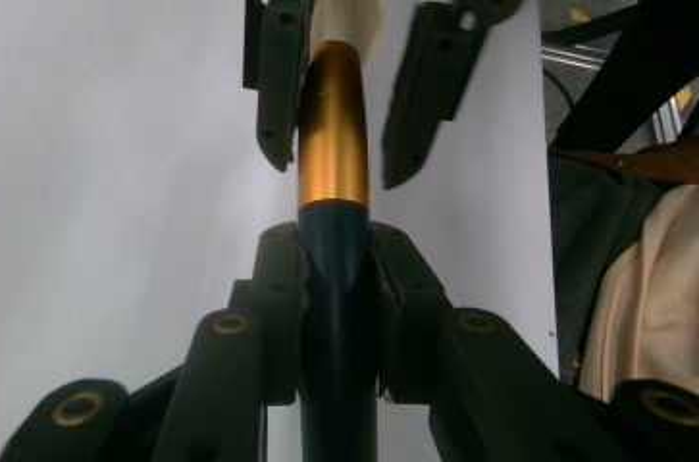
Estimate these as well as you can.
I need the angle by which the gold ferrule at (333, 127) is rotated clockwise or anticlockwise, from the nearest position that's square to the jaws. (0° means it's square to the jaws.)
3 degrees clockwise

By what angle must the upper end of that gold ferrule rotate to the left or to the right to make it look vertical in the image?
0 degrees

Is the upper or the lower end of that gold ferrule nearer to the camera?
Lower

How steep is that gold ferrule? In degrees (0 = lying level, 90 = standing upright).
3 degrees

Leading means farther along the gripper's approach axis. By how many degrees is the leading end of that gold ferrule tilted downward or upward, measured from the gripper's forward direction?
53 degrees up

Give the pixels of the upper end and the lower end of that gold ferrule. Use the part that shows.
(333, 41) and (333, 206)

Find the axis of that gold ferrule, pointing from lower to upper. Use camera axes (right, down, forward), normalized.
(-0.01, -0.94, 0.33)

